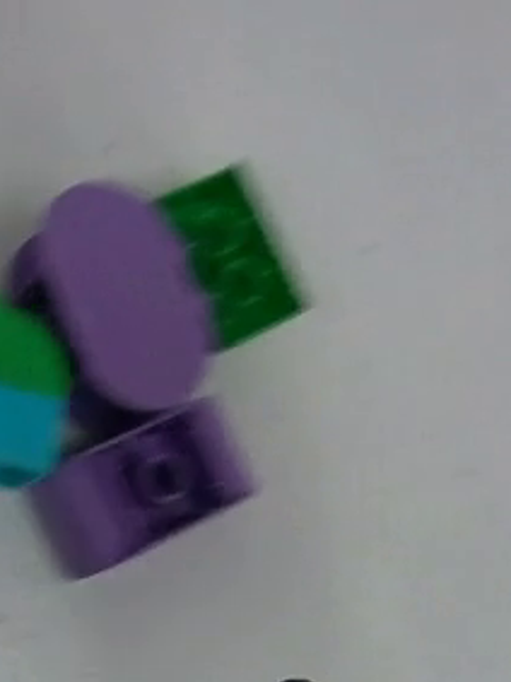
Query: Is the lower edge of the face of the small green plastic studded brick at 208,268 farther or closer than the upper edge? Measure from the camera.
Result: Closer
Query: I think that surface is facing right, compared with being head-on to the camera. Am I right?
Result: Yes
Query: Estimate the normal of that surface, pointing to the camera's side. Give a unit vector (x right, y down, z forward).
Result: (0.50, -0.32, -0.80)
